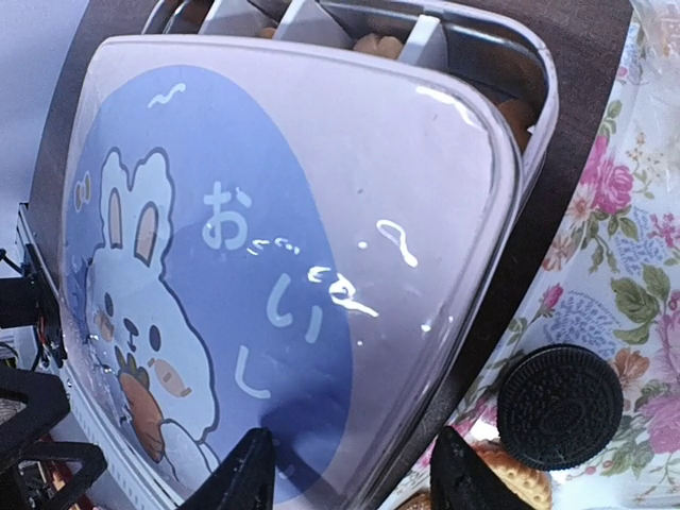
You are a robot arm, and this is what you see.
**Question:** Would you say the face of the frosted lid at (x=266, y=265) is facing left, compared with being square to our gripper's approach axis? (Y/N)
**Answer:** Y

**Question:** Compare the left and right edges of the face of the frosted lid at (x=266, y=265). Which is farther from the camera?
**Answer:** Left.

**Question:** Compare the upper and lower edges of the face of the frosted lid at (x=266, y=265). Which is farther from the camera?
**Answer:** Lower.

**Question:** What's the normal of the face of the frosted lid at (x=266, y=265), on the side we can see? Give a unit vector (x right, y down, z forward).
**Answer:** [-0.44, 0.12, -0.89]

